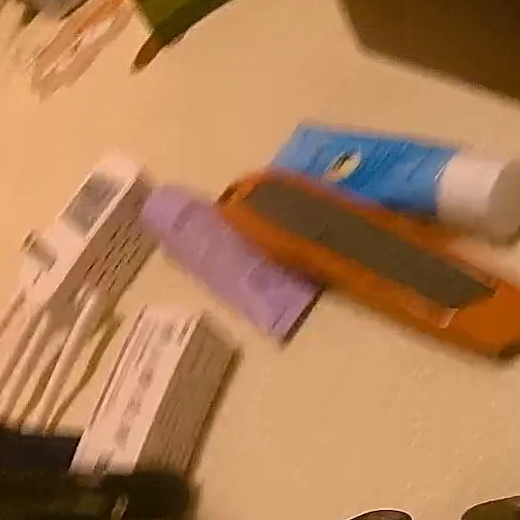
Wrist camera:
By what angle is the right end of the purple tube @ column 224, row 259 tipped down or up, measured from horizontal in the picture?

down by 39 degrees

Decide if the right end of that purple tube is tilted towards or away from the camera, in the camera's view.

towards

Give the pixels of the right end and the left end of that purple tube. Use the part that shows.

column 302, row 320 and column 149, row 196

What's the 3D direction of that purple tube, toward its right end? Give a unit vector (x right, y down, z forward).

(0.65, 0.46, -0.61)

